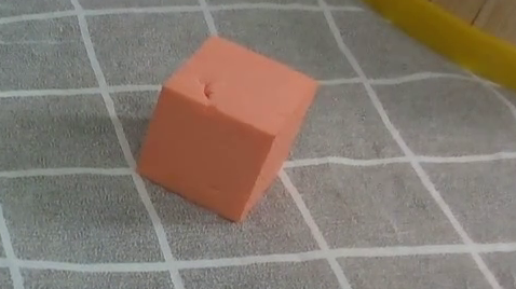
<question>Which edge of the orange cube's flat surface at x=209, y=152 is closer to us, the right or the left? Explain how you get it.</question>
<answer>Normal (right, down, forward): [-0.35, 0.45, -0.83]
Result: The right edge.</answer>
